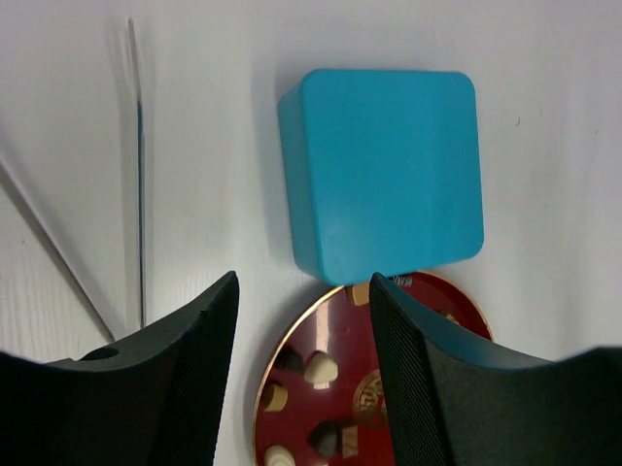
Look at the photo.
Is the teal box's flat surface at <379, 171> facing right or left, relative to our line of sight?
right
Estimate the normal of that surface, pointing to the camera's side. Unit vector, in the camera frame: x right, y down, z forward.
[0.36, 0.05, -0.93]
